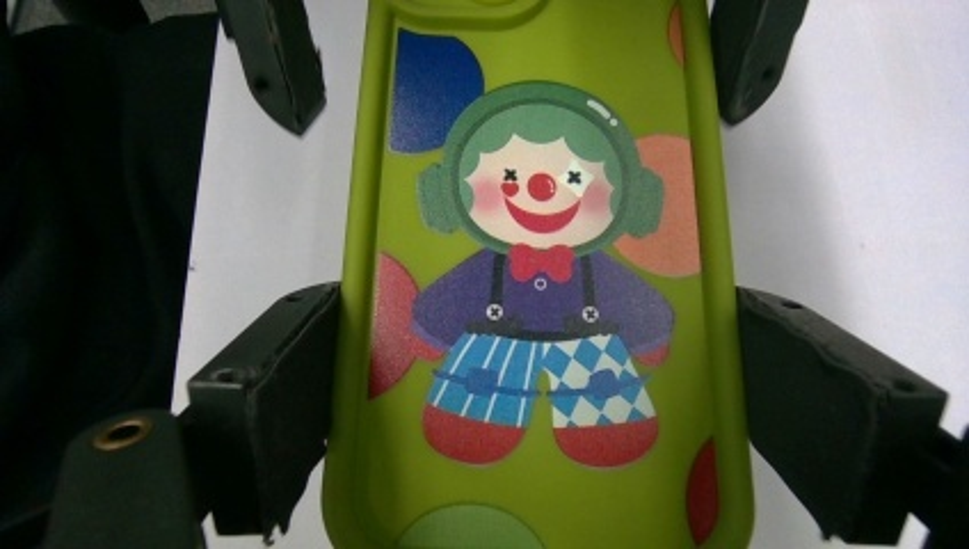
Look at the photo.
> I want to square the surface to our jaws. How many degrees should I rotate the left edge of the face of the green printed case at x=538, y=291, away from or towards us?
0°
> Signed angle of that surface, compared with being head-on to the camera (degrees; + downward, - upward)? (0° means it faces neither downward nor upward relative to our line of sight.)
-13
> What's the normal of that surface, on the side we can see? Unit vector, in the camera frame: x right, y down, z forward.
[0.01, -0.25, -0.97]
